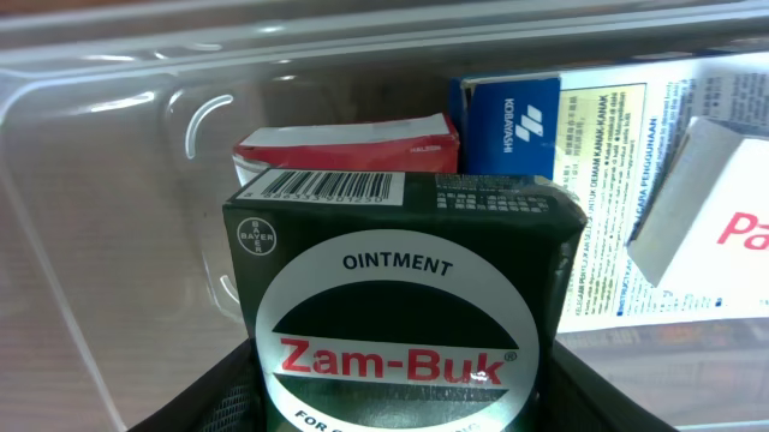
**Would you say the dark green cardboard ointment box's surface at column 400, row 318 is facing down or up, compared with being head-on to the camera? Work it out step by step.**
Normal (right, down, forward): x=-0.09, y=0.31, z=-0.95
Result: Down.

